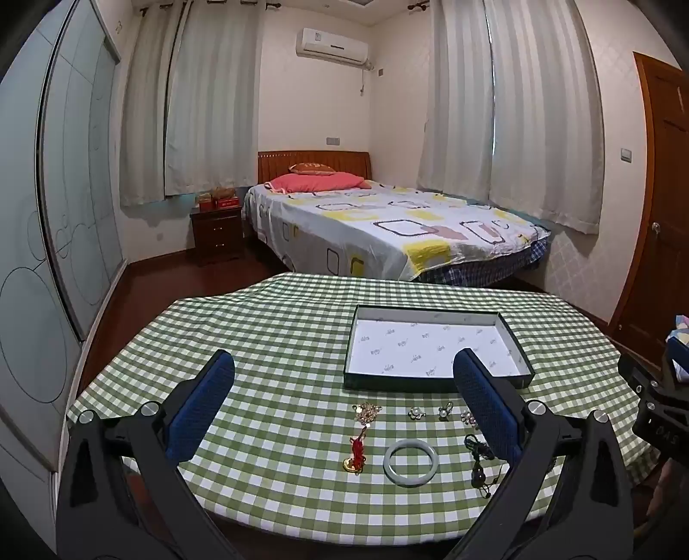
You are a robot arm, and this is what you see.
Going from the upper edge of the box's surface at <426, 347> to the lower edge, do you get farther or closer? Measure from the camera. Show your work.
Normal (right, down, forward): x=0.01, y=-0.90, z=-0.43
Result: Closer

